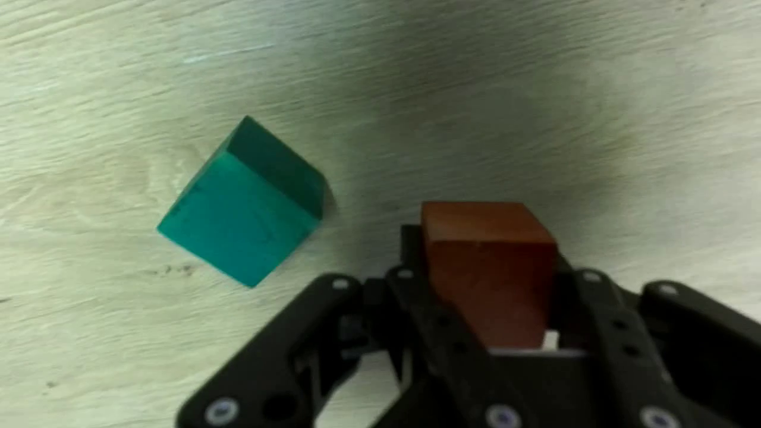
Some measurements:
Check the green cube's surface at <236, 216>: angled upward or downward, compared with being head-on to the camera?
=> Down.
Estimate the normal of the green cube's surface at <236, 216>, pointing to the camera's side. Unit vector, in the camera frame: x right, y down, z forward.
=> x=0.07, y=0.47, z=-0.88
